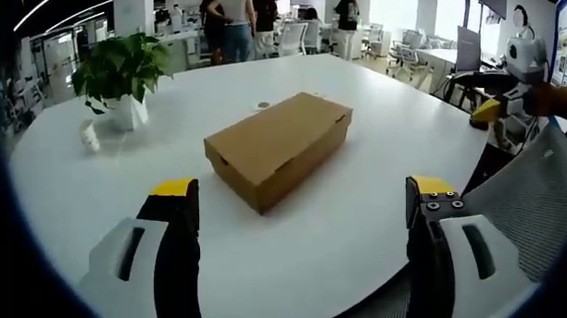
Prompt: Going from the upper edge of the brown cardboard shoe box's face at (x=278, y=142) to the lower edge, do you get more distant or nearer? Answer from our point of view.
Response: Nearer.

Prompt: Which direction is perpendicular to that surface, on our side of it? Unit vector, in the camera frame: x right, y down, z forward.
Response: (-0.02, -0.72, -0.70)

